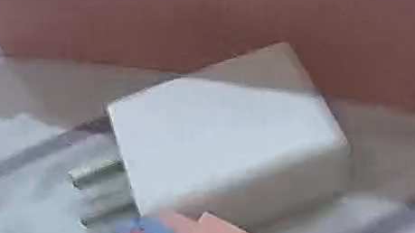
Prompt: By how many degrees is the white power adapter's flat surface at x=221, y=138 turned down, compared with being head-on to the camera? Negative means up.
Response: -37

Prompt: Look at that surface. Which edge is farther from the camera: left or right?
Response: Left

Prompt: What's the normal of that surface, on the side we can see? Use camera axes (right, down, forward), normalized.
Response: [-0.19, -0.62, -0.76]

